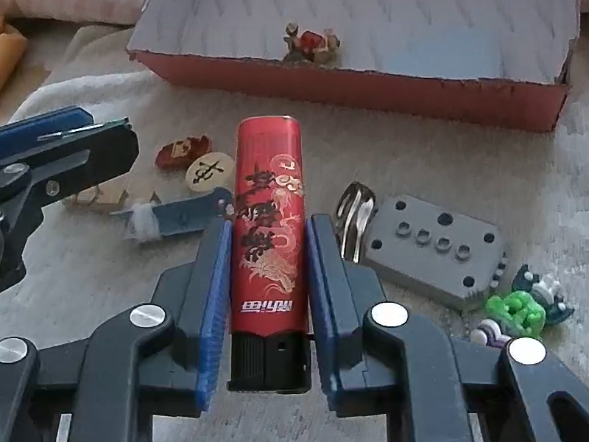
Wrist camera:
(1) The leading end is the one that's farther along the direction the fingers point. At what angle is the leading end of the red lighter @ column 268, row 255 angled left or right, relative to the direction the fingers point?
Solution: 2 degrees left.
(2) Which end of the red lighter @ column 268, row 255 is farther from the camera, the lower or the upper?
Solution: The upper end.
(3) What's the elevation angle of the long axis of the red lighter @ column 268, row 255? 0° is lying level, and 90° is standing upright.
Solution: 6 degrees.
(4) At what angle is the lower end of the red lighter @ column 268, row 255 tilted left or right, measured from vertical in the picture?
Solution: 1 degree right.
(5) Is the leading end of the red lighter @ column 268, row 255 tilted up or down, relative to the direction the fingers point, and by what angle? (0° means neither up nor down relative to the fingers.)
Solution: 34 degrees up.
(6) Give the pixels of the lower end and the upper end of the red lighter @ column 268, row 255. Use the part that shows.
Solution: column 271, row 393 and column 265, row 117
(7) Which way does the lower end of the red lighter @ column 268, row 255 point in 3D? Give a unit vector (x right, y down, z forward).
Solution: (0.05, 0.88, -0.47)
